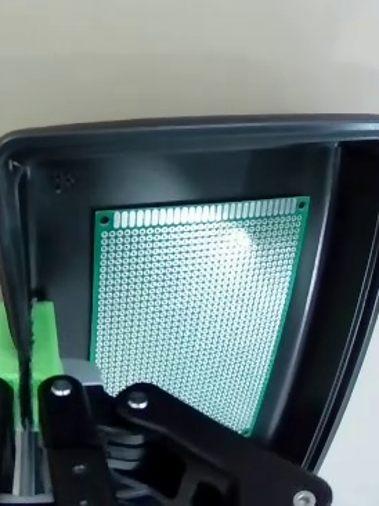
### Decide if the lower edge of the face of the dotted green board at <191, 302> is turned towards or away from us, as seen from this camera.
away

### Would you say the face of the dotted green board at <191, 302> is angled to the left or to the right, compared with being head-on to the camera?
right

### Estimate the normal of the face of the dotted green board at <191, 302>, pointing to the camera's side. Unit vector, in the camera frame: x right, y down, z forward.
(0.35, 0.46, -0.82)

